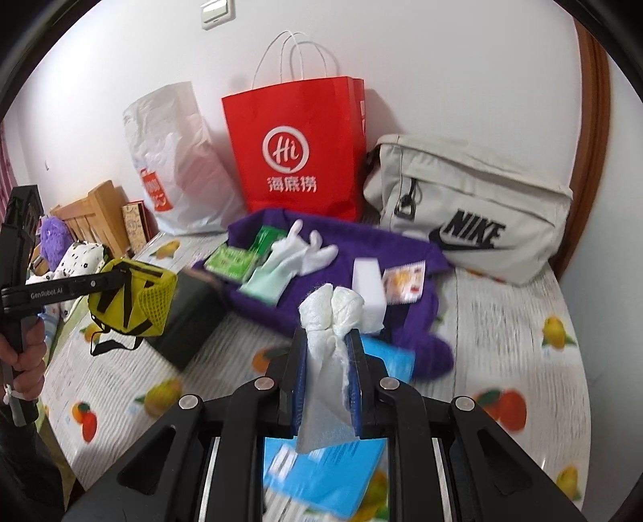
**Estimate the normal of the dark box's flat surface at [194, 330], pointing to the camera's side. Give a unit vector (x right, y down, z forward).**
[0.90, 0.21, -0.38]

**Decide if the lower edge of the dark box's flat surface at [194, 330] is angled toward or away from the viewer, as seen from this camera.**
away

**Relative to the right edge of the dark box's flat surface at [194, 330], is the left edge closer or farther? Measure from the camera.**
closer

